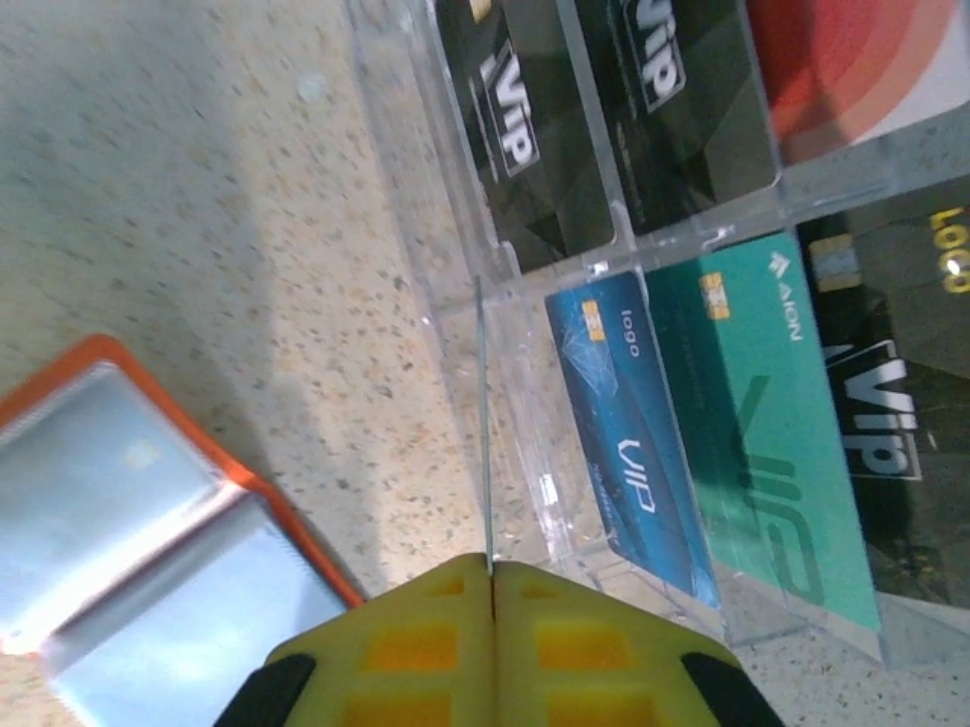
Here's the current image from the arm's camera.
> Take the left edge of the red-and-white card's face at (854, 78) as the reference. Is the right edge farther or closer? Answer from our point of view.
Closer
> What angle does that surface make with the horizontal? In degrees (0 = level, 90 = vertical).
53°
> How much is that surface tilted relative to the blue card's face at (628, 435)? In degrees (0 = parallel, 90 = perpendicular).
23°
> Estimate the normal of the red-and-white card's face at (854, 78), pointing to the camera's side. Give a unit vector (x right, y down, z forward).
(-0.75, 0.19, -0.63)
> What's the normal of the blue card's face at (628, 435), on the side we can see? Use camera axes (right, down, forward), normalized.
(-0.92, 0.27, -0.29)
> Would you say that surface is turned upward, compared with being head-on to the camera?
No
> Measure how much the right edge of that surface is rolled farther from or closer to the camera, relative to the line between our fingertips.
Closer to the camera by 67°
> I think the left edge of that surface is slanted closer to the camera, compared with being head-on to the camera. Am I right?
No
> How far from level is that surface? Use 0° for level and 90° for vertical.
75°
